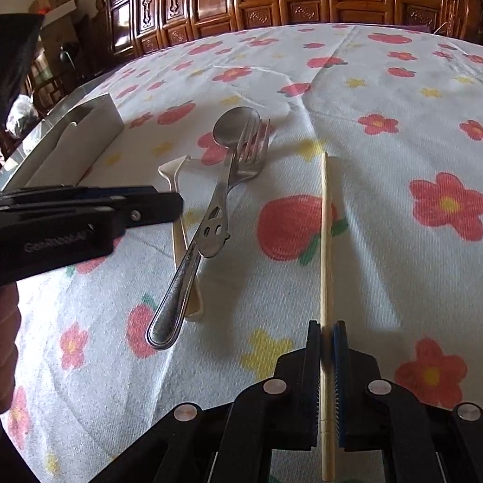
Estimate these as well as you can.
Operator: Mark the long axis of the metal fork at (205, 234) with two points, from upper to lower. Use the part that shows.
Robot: (267, 123) and (159, 350)
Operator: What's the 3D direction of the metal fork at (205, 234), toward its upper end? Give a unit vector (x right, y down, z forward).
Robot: (0.30, -0.77, 0.56)
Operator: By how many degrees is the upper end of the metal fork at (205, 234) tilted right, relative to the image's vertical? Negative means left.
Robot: 25
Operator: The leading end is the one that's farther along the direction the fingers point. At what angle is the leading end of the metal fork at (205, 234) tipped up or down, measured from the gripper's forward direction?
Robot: 40° up
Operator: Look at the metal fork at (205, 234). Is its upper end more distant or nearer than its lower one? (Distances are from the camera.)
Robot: more distant
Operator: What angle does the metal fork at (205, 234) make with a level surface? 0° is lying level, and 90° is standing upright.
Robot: 4°
